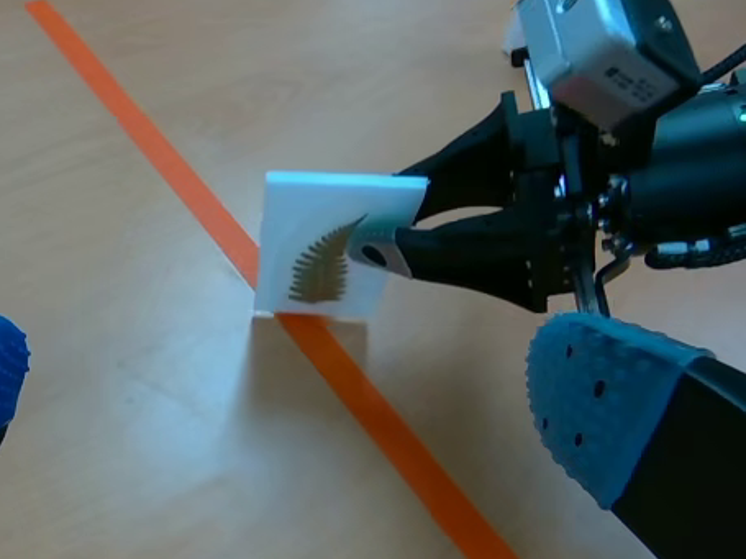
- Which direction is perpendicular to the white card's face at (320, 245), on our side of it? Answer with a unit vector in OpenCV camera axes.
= [0.08, 0.77, -0.63]
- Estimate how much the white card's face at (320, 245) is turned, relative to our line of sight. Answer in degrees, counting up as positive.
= -48
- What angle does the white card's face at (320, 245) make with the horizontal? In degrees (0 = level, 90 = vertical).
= 85 degrees
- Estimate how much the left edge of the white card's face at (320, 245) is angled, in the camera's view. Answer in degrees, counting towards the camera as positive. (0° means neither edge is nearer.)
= 3
